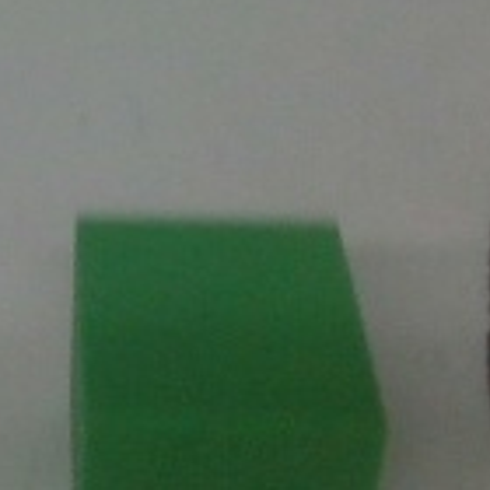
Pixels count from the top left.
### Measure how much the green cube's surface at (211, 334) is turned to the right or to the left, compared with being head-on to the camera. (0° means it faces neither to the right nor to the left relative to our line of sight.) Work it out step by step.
Normal (right, down, forward): (0.11, -0.73, -0.68)
Result: 8° right

